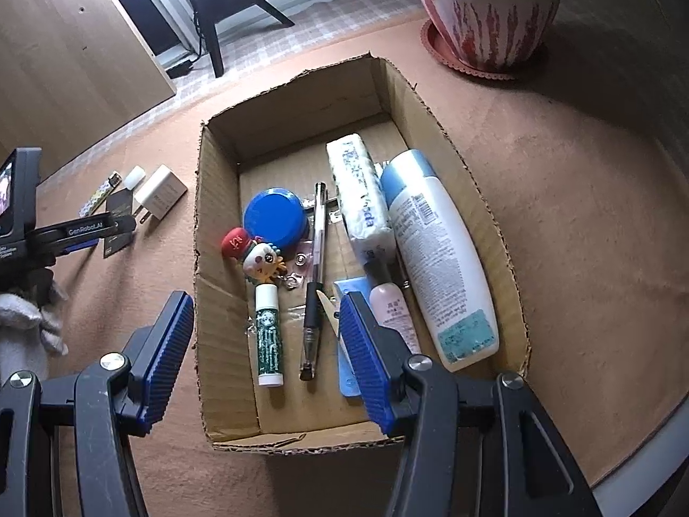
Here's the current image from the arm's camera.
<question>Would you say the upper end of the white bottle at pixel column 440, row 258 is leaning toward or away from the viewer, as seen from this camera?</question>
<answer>away from the viewer</answer>
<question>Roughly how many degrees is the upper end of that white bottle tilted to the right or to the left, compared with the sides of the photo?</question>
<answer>to the left by 21 degrees</answer>
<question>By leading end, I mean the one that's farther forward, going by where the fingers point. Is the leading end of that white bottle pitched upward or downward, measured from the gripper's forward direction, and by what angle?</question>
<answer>upward by 39 degrees</answer>
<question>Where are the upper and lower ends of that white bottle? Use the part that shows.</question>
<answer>column 395, row 157 and column 473, row 364</answer>
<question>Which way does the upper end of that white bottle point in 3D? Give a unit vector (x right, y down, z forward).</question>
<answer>[-0.23, -0.87, 0.43]</answer>
